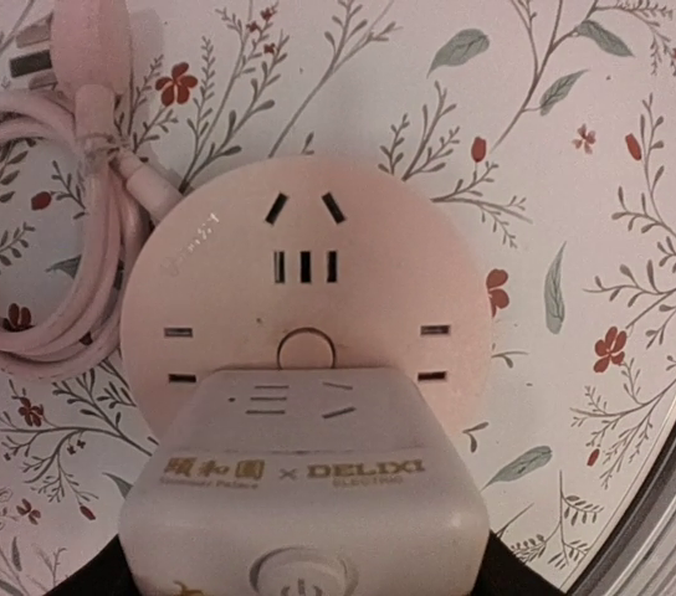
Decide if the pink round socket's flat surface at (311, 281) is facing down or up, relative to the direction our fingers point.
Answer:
Up.
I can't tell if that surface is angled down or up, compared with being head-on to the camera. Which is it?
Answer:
Down.
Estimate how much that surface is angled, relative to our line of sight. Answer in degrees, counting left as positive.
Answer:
-1
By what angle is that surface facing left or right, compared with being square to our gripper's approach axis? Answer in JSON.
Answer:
{"direction": "right", "degrees": 1}
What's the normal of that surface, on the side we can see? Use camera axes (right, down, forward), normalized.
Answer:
x=0.08, y=0.19, z=-0.98
